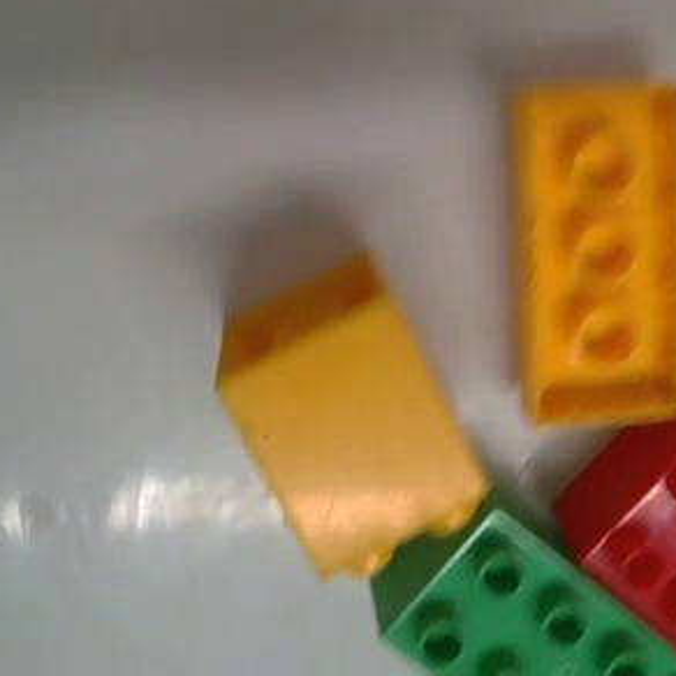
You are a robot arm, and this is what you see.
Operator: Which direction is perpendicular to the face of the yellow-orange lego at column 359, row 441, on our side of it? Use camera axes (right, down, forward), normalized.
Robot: (0.04, 0.30, -0.95)
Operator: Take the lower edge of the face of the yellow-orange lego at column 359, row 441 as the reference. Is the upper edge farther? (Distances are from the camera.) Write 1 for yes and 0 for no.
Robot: 0
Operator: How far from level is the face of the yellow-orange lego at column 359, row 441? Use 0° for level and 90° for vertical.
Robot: 2°
